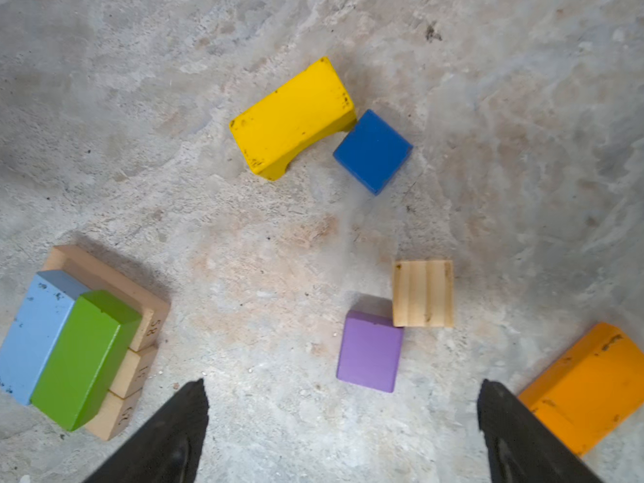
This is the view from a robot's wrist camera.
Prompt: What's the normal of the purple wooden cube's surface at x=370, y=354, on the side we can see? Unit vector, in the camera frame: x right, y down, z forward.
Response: (-0.20, 0.02, -0.98)

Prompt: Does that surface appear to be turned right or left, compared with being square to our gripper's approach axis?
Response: left

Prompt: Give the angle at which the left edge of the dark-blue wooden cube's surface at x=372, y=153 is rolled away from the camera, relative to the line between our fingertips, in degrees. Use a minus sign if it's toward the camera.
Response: 8

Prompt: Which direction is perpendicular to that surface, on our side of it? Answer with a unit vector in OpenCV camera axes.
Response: (-0.19, 0.03, -0.98)

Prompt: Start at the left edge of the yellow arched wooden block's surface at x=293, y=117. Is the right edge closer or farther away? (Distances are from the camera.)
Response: closer

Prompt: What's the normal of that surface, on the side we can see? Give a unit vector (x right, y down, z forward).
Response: (-0.19, 0.04, -0.98)

